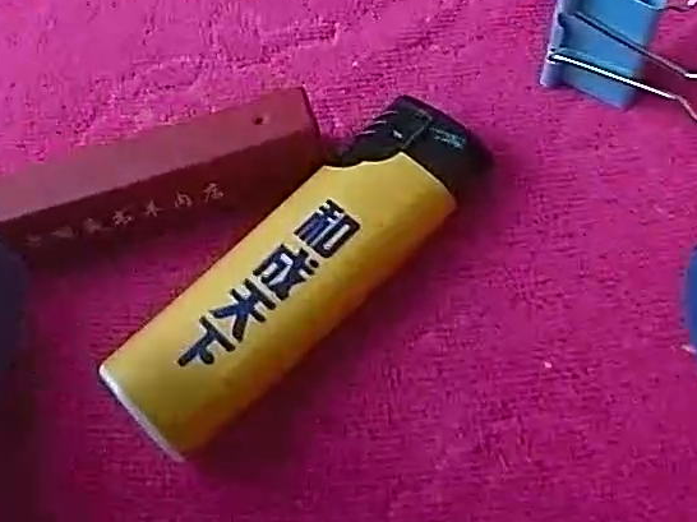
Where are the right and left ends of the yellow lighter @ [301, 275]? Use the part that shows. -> [458, 117] and [138, 425]
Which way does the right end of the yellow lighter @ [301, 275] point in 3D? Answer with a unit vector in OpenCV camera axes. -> [0.68, -0.70, 0.22]
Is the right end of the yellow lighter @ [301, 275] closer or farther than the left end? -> Farther
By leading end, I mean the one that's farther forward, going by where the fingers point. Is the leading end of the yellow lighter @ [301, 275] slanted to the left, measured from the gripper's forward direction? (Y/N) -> N
